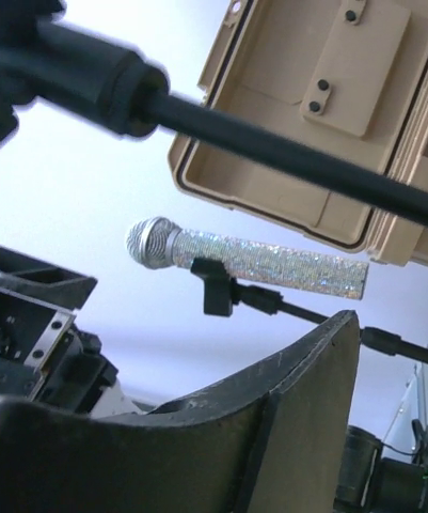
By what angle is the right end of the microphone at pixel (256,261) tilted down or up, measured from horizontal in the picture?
down by 12 degrees
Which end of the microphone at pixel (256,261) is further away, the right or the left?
left
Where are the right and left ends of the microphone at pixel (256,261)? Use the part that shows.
(365,283) and (127,234)
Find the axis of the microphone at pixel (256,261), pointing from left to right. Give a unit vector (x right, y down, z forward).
[0.92, 0.21, -0.34]
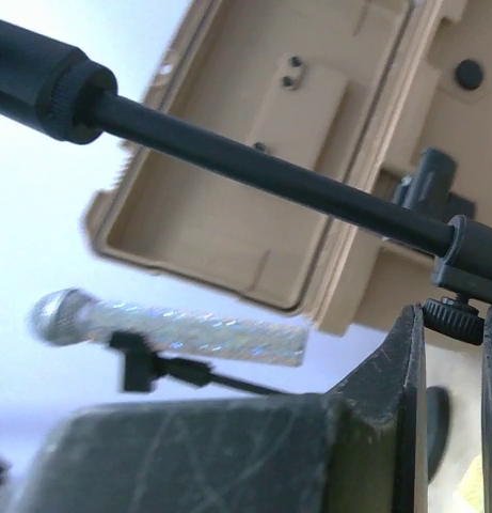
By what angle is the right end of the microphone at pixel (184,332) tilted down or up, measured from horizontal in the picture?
down by 9 degrees
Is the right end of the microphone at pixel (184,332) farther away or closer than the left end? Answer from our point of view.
closer
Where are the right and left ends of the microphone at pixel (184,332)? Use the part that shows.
(304,351) and (32,308)
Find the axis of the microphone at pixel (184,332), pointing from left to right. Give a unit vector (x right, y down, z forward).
[0.96, 0.21, -0.18]
